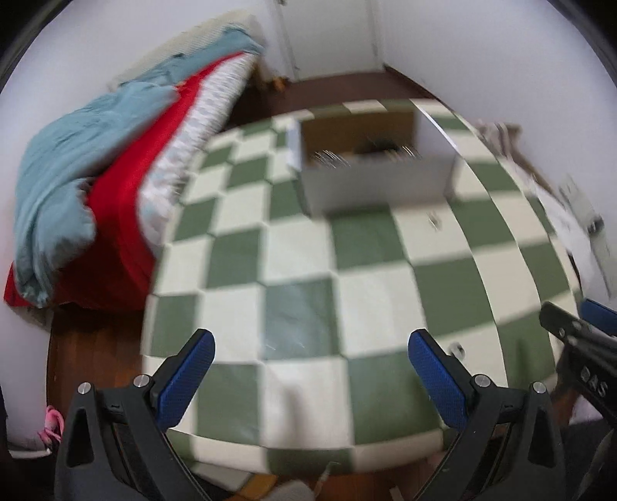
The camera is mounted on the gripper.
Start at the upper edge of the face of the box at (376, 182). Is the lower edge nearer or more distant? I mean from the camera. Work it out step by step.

Normal (right, down, forward): (0.05, 0.84, -0.55)
Result: more distant

